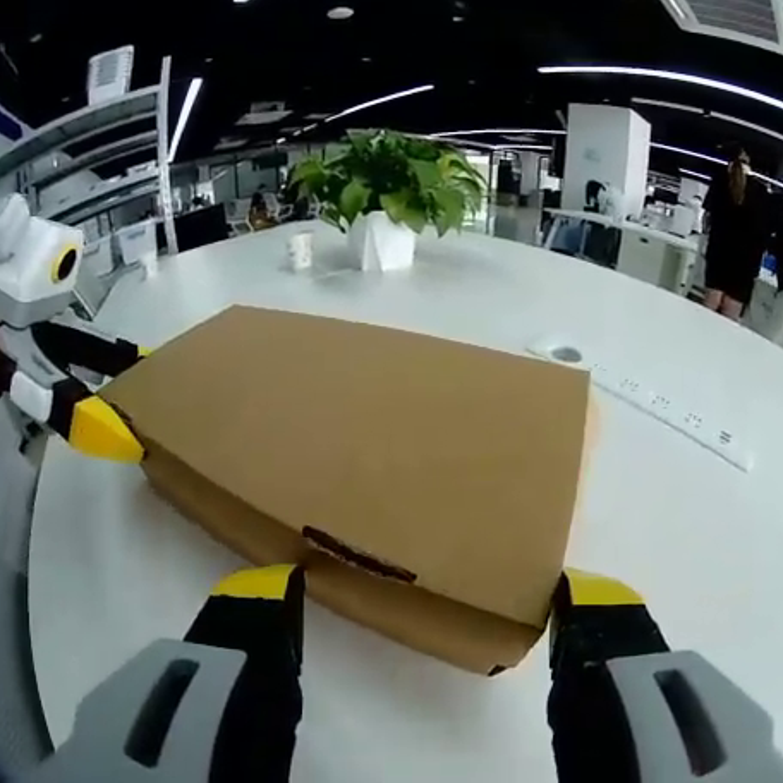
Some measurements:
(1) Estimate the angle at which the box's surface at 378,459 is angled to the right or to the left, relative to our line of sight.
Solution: Left by 7°
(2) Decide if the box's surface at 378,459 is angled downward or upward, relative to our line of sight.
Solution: Up
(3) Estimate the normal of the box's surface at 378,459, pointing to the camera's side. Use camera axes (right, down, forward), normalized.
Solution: (-0.06, -0.83, -0.56)
